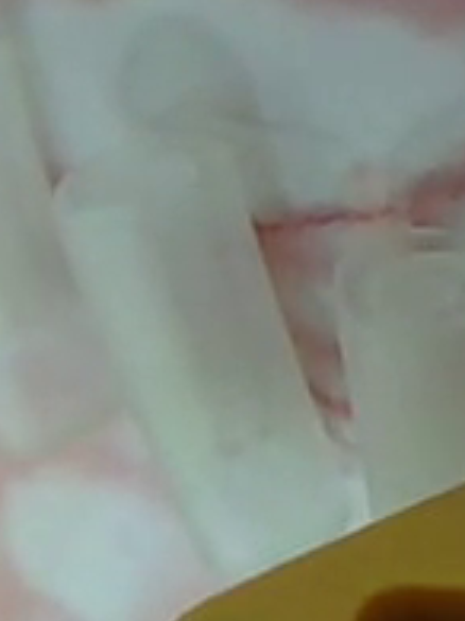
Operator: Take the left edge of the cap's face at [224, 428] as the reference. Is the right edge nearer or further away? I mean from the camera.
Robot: nearer
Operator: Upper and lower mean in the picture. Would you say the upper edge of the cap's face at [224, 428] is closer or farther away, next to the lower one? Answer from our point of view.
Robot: closer
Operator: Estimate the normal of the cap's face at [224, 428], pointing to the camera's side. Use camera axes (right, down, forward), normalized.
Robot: [-0.37, 0.62, -0.69]
